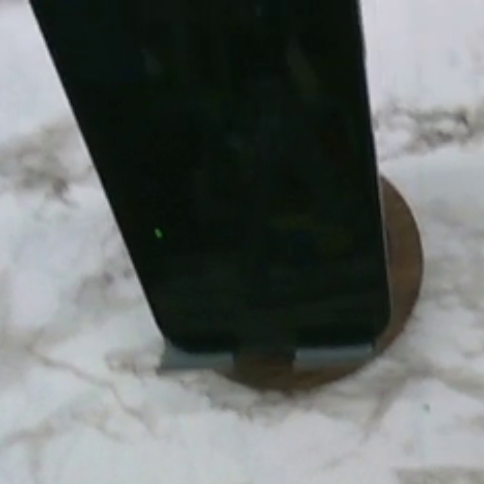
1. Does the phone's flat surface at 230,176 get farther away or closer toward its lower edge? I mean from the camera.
farther away
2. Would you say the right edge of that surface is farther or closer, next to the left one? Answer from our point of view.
closer
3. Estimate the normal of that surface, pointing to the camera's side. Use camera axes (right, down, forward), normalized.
[-0.22, 0.57, -0.79]
